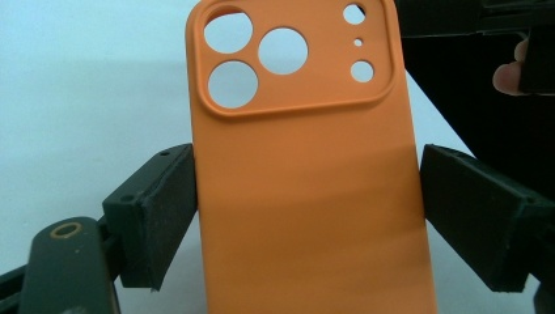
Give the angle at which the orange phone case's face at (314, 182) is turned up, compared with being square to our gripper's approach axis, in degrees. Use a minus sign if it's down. 21
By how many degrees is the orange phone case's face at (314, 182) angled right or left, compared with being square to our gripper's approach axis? left by 2°
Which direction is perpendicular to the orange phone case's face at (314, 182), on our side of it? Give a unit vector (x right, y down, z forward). (-0.03, -0.06, -1.00)
